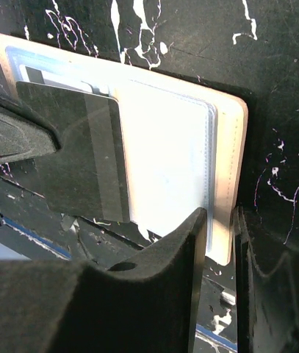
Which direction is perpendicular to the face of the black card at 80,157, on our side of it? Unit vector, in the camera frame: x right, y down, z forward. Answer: [-0.35, 0.56, -0.75]
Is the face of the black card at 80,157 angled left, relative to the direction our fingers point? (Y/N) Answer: Y
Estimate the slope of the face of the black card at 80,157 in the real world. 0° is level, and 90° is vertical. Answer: 18 degrees.
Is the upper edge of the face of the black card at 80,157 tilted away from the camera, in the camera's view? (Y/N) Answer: N
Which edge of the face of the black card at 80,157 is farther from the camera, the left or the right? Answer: Left.
